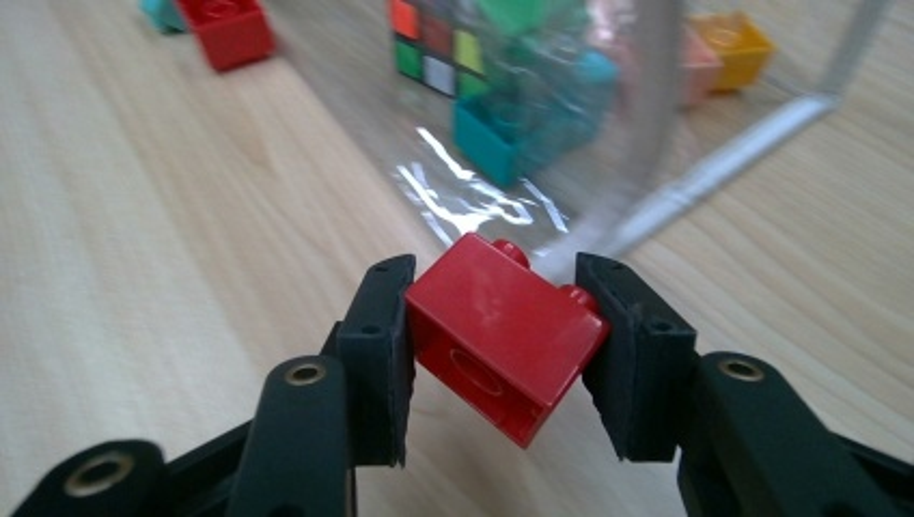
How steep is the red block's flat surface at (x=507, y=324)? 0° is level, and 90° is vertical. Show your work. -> Normal (right, down, forward): x=0.05, y=-0.56, z=-0.83
Up: x=0.04, y=-0.56, z=-0.83
Result: 1°
